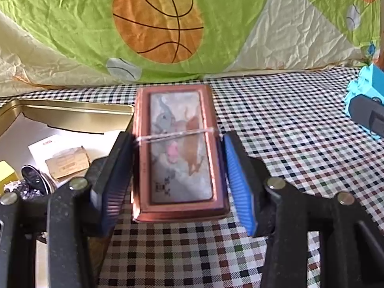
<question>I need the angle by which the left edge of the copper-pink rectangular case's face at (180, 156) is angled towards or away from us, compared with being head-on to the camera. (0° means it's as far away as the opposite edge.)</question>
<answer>2 deg towards</answer>
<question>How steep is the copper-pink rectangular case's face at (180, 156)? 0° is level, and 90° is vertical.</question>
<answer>30 deg</answer>
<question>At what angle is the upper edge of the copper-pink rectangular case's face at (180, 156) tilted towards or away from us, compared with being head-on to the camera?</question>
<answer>20 deg away</answer>
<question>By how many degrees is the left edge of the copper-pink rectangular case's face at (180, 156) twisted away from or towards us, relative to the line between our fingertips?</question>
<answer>0 deg</answer>
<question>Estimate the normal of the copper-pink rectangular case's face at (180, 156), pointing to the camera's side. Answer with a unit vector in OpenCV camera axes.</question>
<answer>x=0.08, y=-0.39, z=-0.92</answer>
